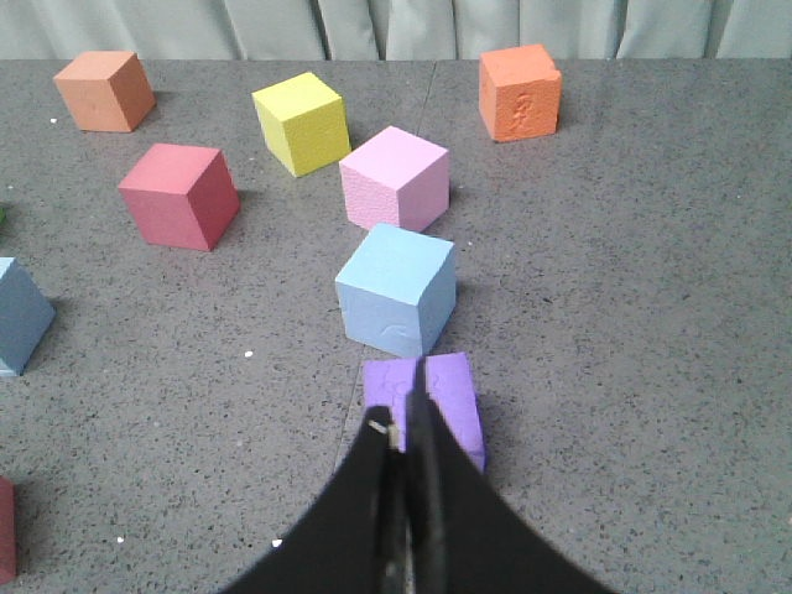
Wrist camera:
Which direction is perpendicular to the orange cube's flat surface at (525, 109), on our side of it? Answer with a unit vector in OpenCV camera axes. (0.13, 0.76, -0.63)
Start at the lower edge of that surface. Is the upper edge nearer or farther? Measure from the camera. nearer
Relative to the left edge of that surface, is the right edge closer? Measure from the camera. no
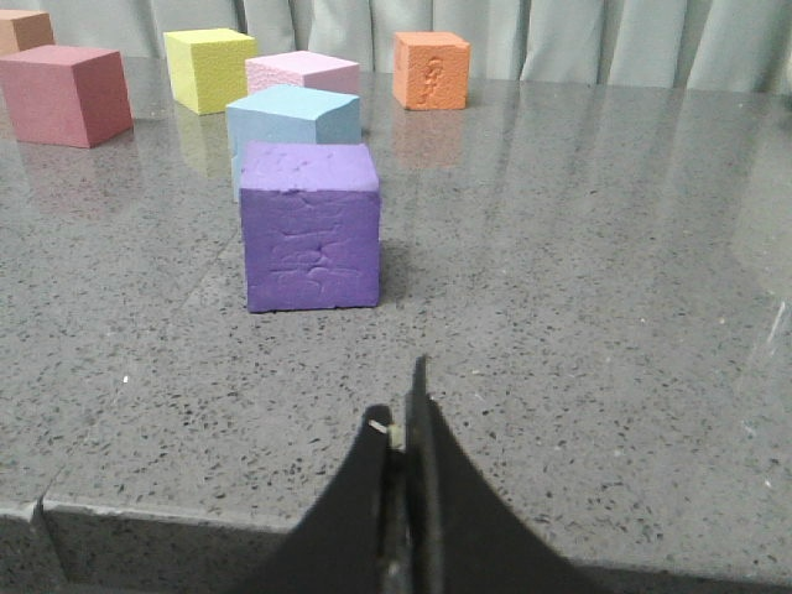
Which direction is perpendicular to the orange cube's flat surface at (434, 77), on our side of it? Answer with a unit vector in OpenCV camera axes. (0.19, 0.58, -0.79)
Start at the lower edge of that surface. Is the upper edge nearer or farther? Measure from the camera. nearer
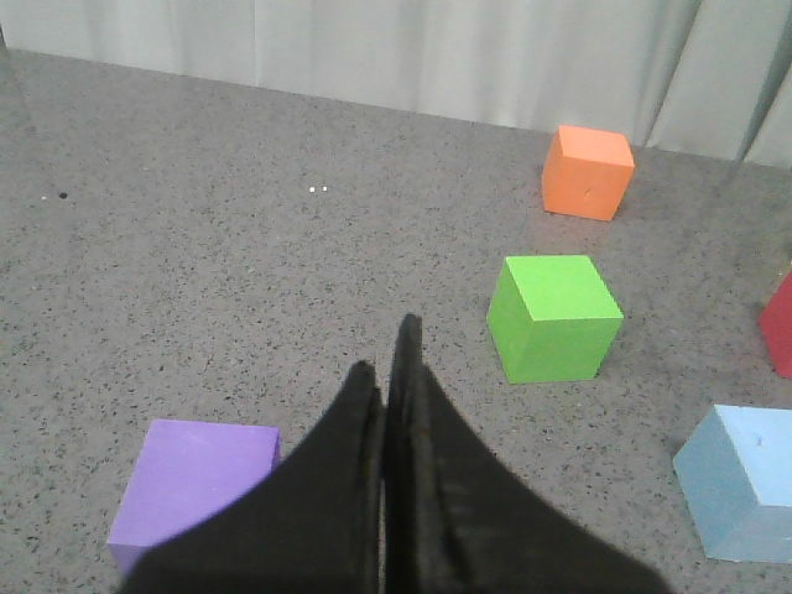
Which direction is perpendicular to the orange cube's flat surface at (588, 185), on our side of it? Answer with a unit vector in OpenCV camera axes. (-0.17, 0.68, -0.71)
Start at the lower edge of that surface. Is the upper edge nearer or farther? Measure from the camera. nearer
